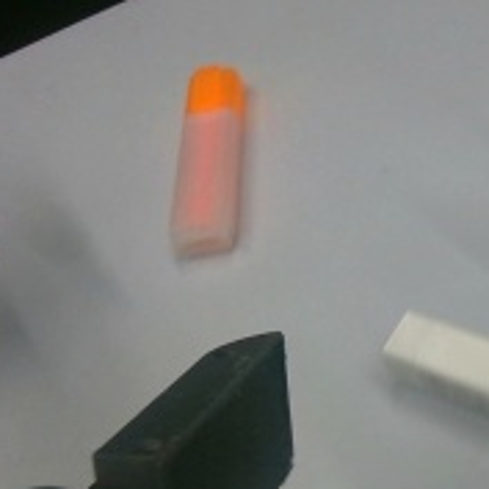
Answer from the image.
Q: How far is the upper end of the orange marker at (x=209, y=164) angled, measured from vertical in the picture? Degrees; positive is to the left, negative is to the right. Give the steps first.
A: Ends: upper (x=219, y=65); lower (x=201, y=258)
Result: -5
